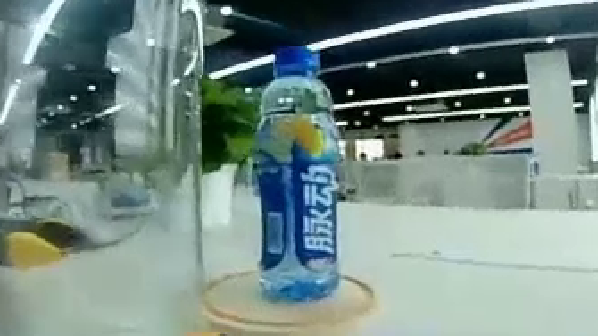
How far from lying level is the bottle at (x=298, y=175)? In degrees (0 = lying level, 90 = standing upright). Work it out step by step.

Ends: upper (x=296, y=48); lower (x=298, y=301)
Axis, lower to upper (right, down, forward): [-0.01, -1.00, 0.03]
Up: [-0.01, -1.00, 0.00]
Result: 88°

